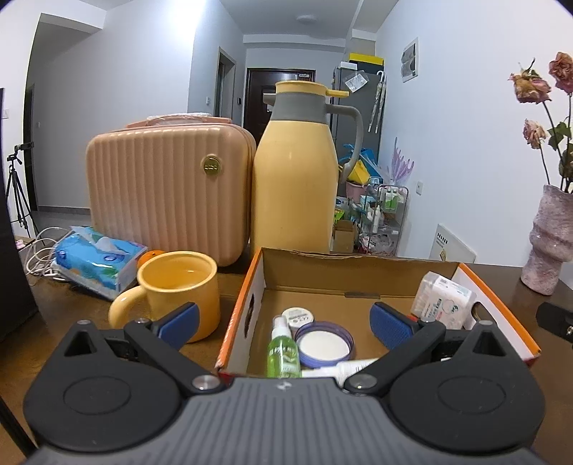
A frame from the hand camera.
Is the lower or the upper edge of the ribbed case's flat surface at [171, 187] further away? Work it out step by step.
Normal (right, down, forward): (-0.02, 0.36, -0.93)
Result: Lower.

